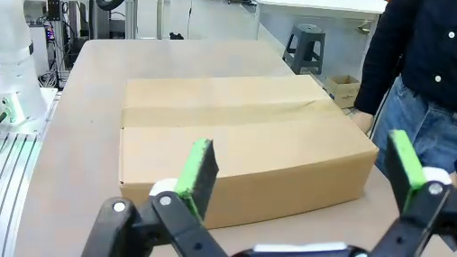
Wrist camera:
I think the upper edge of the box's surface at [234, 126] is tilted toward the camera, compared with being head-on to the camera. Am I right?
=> No.
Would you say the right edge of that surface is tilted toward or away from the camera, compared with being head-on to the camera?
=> Away.
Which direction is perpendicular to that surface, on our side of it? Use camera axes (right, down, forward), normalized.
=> [0.09, -0.81, -0.57]
